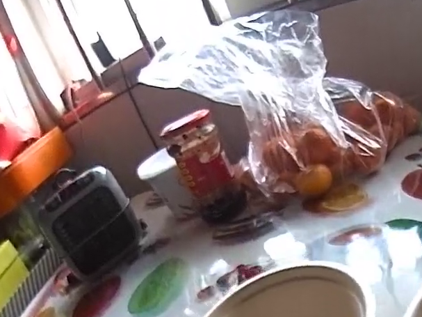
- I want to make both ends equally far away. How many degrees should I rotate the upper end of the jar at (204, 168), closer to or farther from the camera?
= Turn it farther from the camera by 14°.
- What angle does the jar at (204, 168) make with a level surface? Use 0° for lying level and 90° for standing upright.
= 88°.
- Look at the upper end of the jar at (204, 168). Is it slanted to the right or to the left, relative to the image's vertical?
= Left.
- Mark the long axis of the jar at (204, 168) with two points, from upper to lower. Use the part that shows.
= (180, 118) and (230, 218)
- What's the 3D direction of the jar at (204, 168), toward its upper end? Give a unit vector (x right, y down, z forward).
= [-0.43, -0.87, -0.23]
